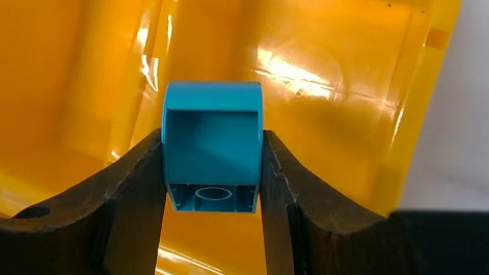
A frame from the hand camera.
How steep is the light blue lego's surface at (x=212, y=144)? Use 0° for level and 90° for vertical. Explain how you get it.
Normal (right, down, forward): (0.05, 0.08, -1.00)
Up: (-0.28, 0.07, -0.96)
Result: 19 degrees
